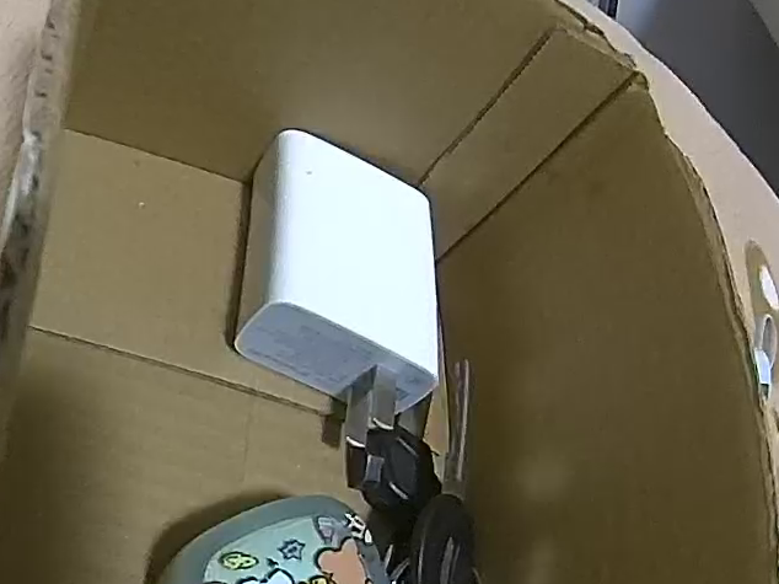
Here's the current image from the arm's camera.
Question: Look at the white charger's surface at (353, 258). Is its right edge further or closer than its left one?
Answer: further

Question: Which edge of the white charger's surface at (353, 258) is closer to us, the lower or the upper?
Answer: the lower edge

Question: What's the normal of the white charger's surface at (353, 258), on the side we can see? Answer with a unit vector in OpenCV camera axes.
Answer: (0.52, -0.52, -0.68)

